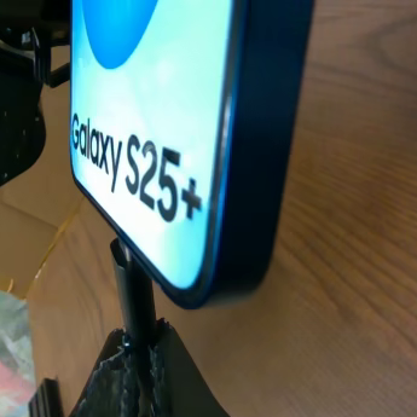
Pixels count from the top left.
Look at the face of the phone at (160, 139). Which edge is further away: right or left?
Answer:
The left edge
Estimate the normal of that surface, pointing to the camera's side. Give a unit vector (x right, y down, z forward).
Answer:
x=-0.83, y=0.05, z=-0.56
